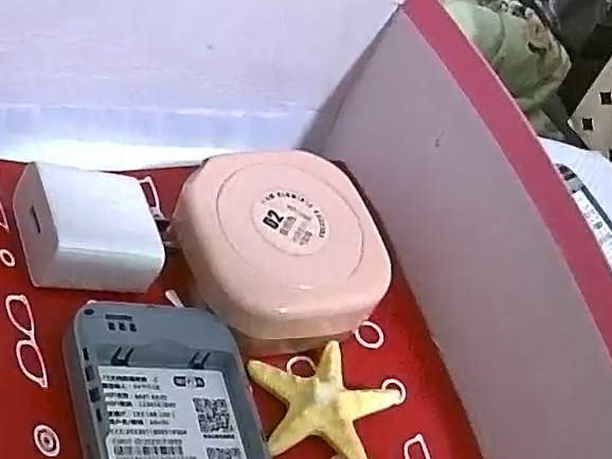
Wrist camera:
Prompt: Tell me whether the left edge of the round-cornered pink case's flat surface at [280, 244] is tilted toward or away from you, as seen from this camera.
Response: Toward me

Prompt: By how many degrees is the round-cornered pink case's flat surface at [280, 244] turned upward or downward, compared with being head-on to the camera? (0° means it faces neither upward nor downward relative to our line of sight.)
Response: Upward by 36°

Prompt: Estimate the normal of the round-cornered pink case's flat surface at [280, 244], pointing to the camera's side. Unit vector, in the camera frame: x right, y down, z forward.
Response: x=0.35, y=-0.58, z=-0.74

